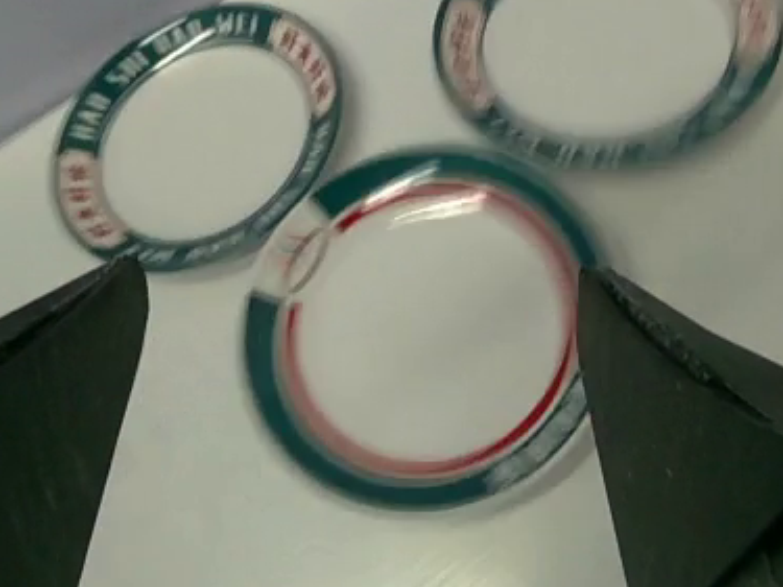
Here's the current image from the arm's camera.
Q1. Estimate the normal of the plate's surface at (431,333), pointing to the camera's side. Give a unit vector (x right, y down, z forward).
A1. [-0.25, -0.35, -0.90]

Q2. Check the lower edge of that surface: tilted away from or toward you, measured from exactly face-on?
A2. toward

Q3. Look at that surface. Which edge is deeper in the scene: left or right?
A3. left

